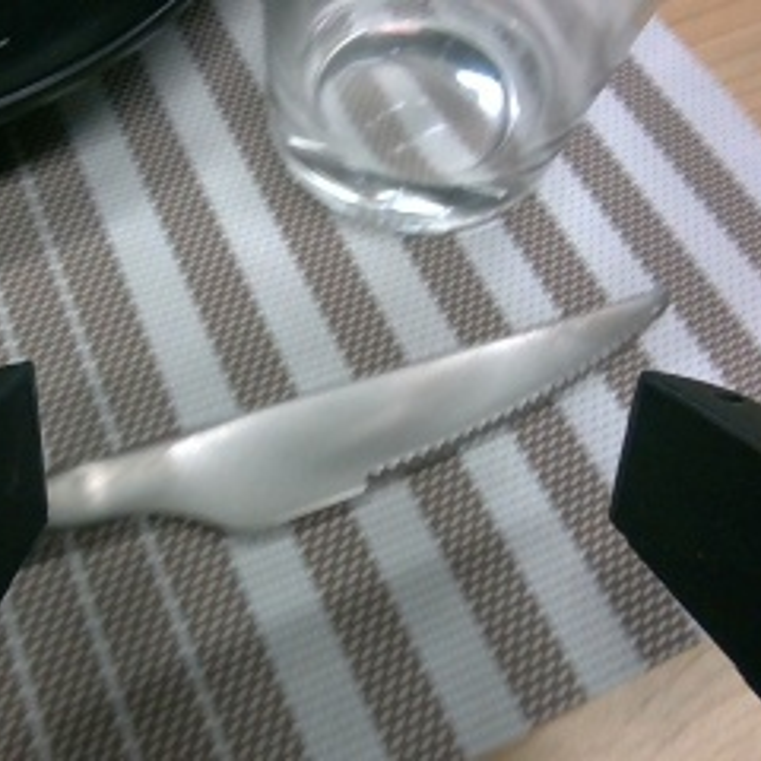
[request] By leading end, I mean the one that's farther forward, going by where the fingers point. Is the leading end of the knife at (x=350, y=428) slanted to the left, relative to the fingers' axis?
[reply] no
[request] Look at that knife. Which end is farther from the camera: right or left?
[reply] right
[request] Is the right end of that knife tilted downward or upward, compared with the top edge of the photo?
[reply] up
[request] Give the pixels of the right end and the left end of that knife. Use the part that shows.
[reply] (x=674, y=317) and (x=51, y=529)
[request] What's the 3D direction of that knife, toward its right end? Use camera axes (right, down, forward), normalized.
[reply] [0.89, -0.30, 0.34]
